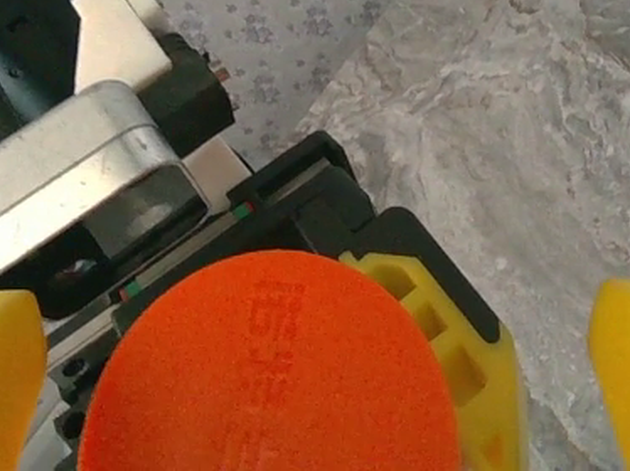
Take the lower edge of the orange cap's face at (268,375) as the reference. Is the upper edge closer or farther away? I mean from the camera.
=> farther away
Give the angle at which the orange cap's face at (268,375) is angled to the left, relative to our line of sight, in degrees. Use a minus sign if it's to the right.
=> 11
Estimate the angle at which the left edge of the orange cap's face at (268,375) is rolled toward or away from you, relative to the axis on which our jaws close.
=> 7° away from me
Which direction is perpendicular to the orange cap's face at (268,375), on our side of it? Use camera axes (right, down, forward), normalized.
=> (-0.13, -0.36, -0.92)
